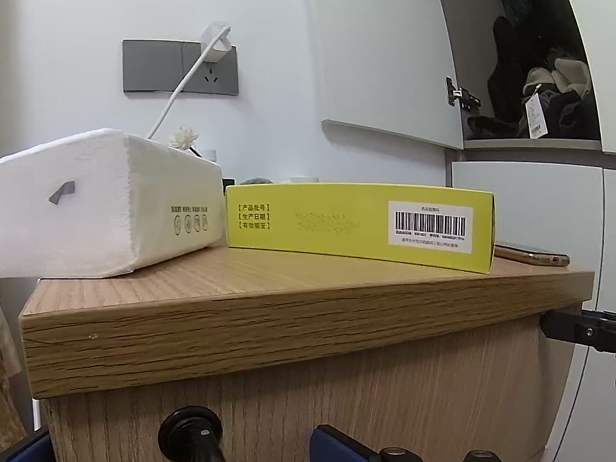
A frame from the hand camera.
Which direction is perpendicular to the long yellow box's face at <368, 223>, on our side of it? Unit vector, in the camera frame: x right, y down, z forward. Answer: x=-0.45, y=0.00, z=-0.89
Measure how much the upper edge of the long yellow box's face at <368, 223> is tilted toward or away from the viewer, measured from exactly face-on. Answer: away by 1°
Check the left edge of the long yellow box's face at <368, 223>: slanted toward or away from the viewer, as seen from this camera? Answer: away
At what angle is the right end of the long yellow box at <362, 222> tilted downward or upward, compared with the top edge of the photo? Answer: down by 3°
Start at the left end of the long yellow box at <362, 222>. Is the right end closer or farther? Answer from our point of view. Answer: closer
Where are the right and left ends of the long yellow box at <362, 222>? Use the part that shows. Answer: <495, 234> and <226, 220>
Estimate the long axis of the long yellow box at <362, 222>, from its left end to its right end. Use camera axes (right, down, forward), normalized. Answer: x=0.89, y=0.02, z=-0.45
